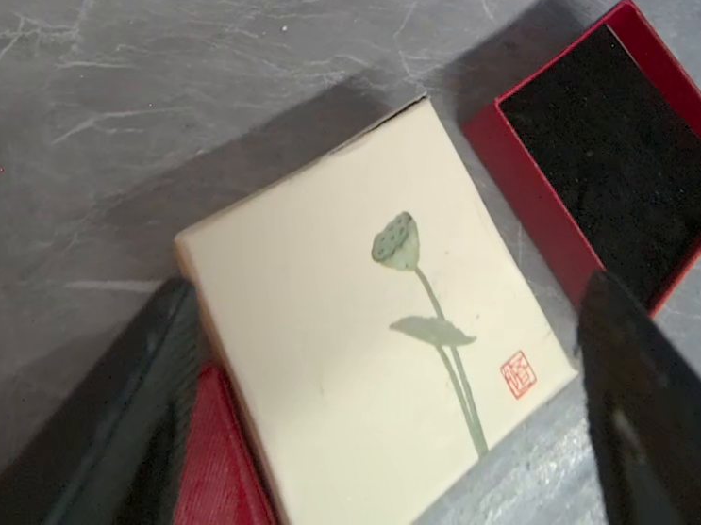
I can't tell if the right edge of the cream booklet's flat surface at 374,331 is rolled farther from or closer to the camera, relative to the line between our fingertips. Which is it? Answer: Farther.
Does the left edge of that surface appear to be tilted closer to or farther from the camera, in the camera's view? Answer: Closer.
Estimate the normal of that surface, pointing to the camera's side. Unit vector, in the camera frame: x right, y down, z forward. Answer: x=0.22, y=-0.08, z=-0.97
